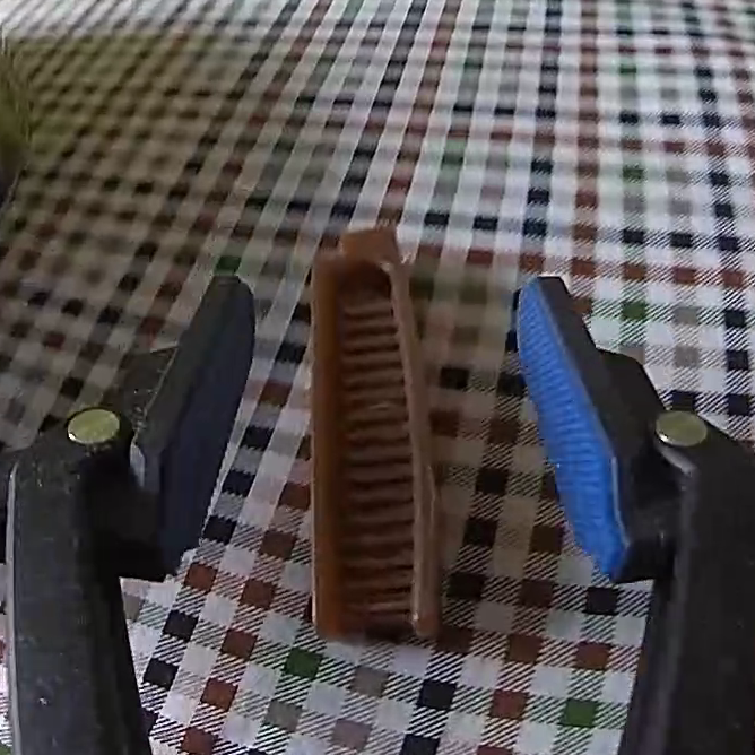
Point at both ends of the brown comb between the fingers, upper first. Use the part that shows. (362, 232) and (380, 642)
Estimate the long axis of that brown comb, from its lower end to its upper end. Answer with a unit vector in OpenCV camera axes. [-0.04, -0.87, 0.49]
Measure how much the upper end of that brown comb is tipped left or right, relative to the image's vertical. Left by 2°.
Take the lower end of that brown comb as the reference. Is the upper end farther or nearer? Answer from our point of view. Farther.
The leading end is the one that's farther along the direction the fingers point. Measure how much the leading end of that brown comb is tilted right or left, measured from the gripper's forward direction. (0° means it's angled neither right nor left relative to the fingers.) Left by 3°.
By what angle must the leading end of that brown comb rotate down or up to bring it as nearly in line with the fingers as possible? Turn it down by 24°.
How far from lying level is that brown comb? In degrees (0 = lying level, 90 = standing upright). 1°.
